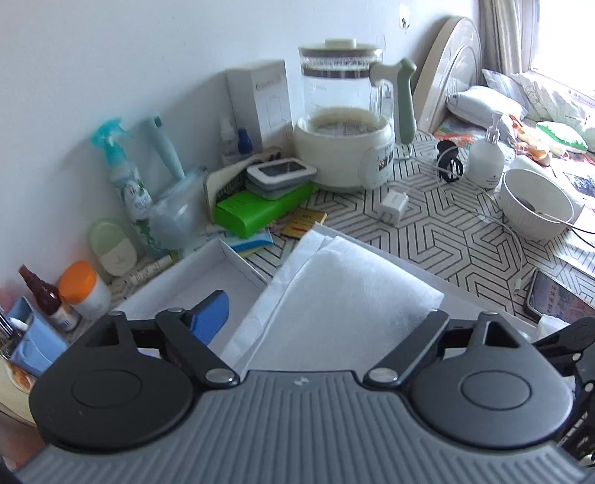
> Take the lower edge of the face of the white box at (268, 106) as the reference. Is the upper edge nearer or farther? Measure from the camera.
nearer
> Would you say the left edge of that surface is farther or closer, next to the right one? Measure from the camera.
closer
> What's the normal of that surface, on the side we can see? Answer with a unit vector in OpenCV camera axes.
(0.70, 0.45, -0.56)
